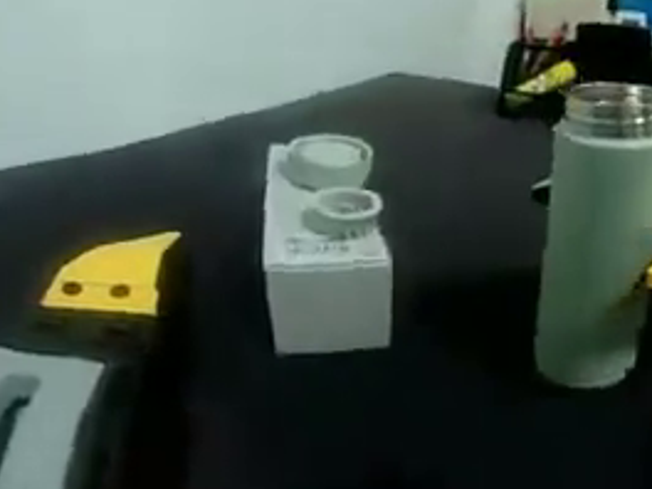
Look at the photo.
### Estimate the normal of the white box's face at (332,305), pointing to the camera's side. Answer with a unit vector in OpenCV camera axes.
x=0.08, y=0.56, z=-0.83

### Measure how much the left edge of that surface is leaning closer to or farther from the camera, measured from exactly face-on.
closer by 7 degrees

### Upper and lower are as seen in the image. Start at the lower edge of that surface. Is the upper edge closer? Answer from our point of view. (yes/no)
yes

